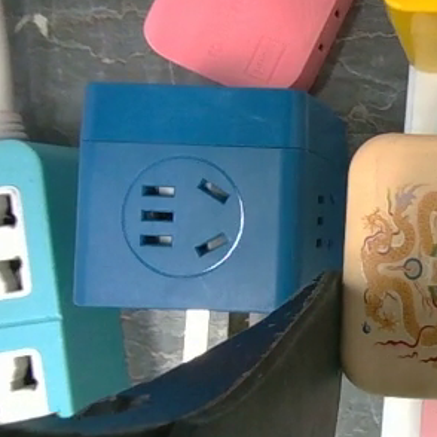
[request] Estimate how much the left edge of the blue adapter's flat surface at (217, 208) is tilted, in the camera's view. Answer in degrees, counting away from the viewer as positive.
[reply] 21
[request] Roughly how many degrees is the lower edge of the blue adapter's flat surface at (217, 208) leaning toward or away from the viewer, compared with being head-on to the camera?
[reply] 1° toward
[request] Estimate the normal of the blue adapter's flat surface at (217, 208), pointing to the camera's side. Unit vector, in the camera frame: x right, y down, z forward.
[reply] [-0.36, -0.01, -0.93]
